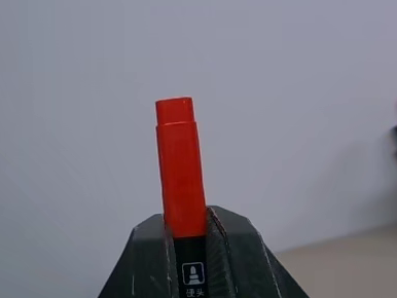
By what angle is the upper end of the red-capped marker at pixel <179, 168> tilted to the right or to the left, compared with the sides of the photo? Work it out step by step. Ends: upper <172, 98>; lower <186, 237>
Result: Left by 6 degrees
